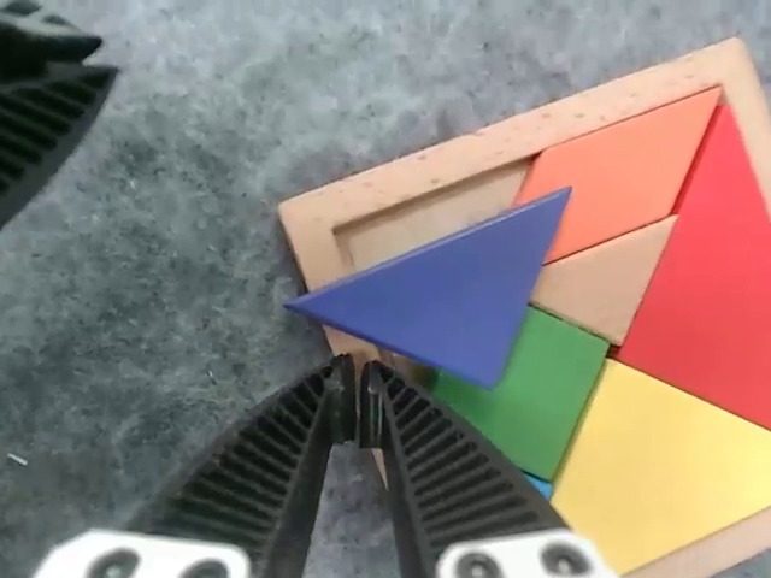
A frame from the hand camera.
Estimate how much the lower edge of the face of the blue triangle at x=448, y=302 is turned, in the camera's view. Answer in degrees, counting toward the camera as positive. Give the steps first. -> Normal (right, down, forward): (0.13, 0.00, -0.99)
Result: -1
